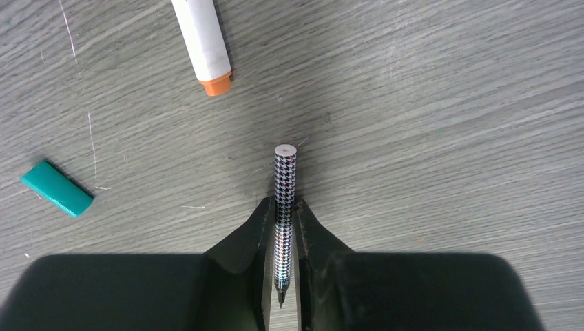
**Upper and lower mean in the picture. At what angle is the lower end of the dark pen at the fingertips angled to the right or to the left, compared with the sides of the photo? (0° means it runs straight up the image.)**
2° to the left

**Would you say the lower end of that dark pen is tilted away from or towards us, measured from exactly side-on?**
away from us

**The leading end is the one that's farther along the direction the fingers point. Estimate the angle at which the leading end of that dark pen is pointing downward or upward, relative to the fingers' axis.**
73° upward

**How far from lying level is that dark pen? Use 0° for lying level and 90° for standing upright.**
2°

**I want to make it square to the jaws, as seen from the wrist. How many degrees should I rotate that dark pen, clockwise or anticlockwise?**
turn it 2° anticlockwise

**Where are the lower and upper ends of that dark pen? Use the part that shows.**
column 281, row 305 and column 286, row 144

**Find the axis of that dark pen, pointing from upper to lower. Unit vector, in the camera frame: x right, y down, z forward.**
[-0.04, 0.84, 0.54]

